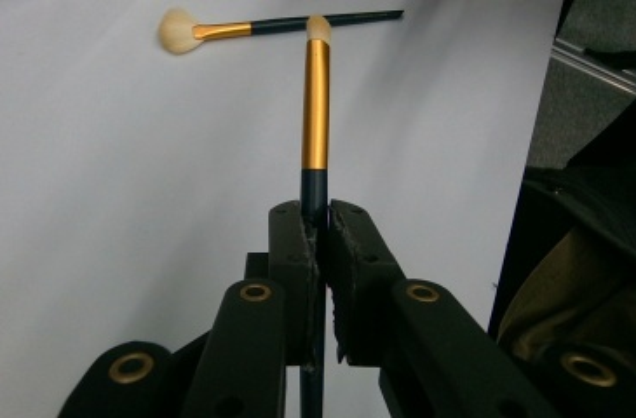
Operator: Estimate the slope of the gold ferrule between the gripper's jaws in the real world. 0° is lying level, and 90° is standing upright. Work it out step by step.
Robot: Ends: upper (318, 39); lower (313, 168)
Axis, lower to upper (right, down, forward): (0.04, -1.00, -0.01)
Up: (0.21, -0.33, -0.92)
Result: 20°
